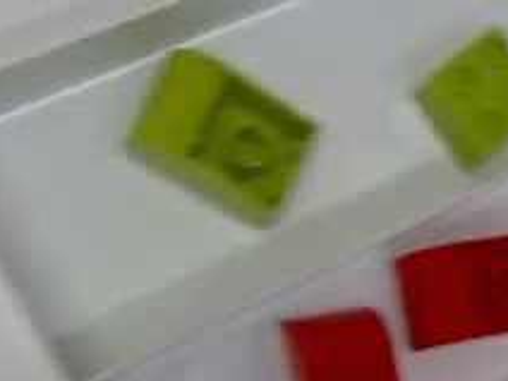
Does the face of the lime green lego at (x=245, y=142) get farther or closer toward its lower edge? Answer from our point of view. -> Closer
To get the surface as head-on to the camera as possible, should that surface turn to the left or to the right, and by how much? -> Turn it 11 degrees left
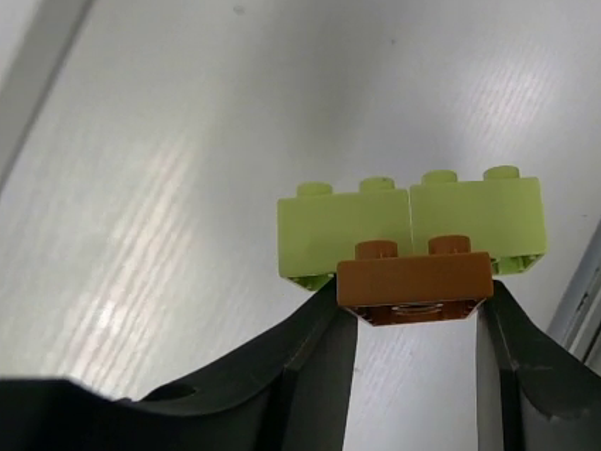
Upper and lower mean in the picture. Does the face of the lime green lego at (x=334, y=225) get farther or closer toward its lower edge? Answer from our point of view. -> Closer
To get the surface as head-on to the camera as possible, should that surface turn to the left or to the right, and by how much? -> Turn it 10 degrees right
